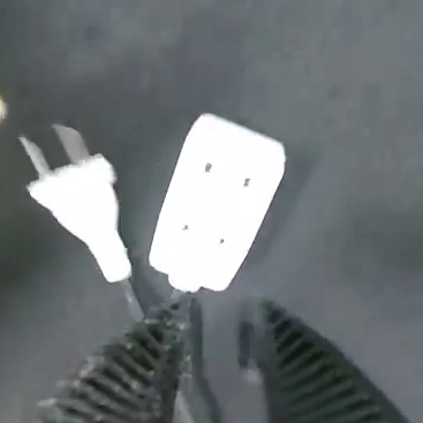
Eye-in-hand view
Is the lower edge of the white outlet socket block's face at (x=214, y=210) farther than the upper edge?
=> Yes
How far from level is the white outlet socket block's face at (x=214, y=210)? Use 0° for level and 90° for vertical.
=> 5°
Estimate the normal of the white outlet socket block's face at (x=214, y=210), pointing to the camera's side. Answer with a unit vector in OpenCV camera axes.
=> x=-0.07, y=0.32, z=-0.94
